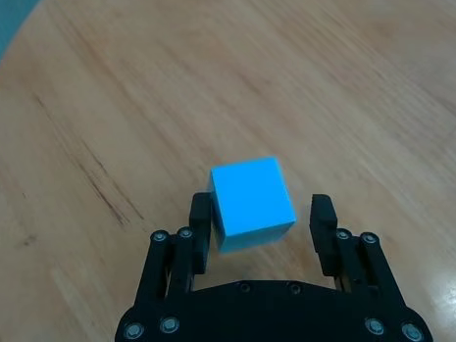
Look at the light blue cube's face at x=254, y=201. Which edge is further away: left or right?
the right edge
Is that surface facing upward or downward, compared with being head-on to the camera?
up
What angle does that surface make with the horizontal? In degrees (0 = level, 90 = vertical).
2°
